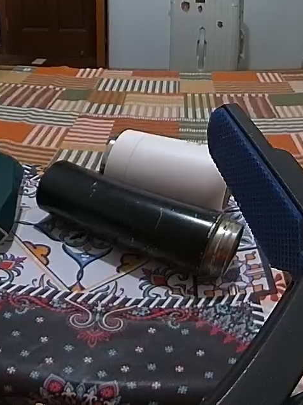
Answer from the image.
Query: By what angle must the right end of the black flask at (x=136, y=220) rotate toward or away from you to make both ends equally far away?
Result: Turn it 23° away from me
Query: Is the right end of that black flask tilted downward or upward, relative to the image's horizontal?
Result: Down
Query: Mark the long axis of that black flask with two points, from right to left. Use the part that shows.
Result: (x=233, y=255) and (x=41, y=176)
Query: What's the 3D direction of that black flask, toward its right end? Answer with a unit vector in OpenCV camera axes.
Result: (0.87, 0.36, -0.35)
